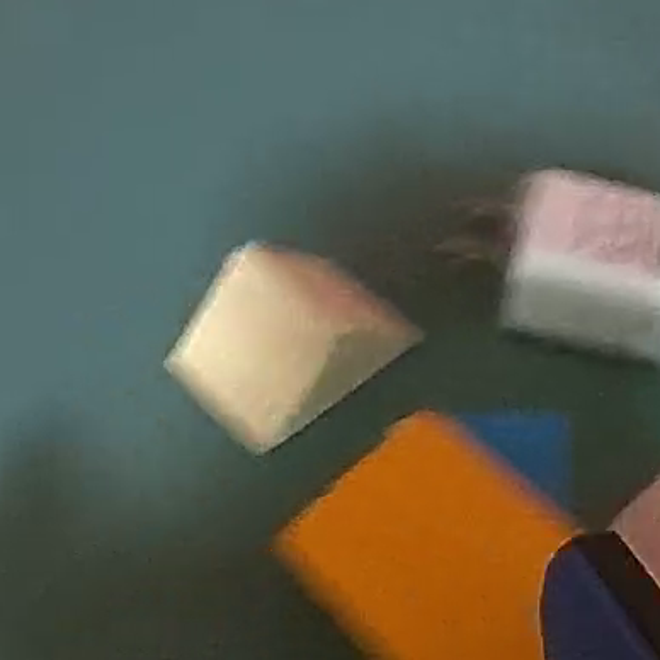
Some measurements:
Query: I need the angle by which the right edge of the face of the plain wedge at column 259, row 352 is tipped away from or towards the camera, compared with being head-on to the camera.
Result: towards by 35°
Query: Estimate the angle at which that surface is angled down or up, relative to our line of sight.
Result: up by 6°
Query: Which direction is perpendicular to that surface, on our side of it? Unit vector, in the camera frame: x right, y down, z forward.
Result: [-0.52, -0.10, -0.85]
